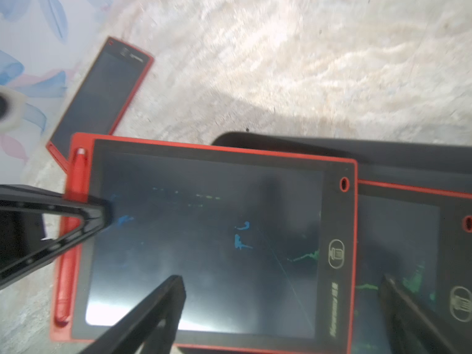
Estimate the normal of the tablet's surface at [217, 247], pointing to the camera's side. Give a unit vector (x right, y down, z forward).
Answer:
(-0.22, -0.08, -0.97)
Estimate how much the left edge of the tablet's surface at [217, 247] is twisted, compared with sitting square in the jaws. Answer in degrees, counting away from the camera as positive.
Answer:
0
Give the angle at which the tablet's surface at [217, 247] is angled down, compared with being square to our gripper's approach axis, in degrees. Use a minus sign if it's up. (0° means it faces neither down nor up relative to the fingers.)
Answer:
-33
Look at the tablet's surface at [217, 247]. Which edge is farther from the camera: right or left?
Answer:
the left edge
